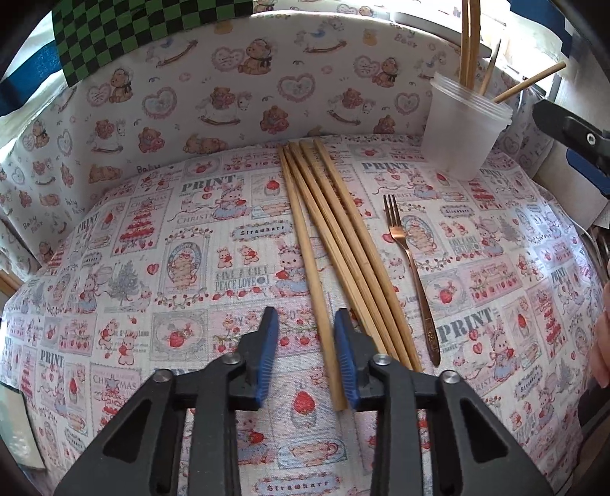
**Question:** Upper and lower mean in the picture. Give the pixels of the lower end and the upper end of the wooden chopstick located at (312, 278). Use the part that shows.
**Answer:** (342, 410) and (281, 146)

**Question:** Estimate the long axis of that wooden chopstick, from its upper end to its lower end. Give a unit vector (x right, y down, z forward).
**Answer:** x=0.19, y=0.81, z=-0.56

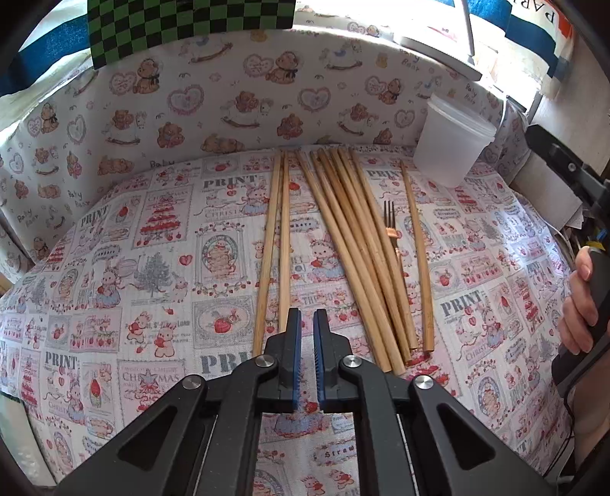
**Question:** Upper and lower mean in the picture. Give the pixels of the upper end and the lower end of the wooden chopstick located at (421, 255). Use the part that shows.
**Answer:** (401, 160) and (428, 351)

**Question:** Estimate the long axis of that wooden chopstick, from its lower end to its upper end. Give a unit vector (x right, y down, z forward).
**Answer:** x=0.18, y=-0.77, z=0.61

